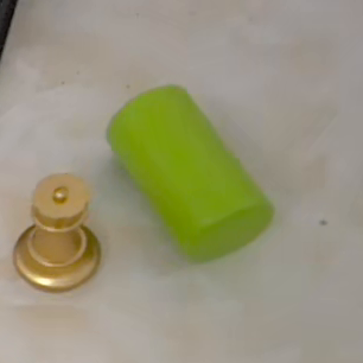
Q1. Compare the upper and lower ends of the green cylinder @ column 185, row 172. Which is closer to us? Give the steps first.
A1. Ends: upper column 135, row 97; lower column 237, row 249
Axis, lower to upper (right, down, forward): (-0.48, -0.78, 0.39)
Result: The lower end.

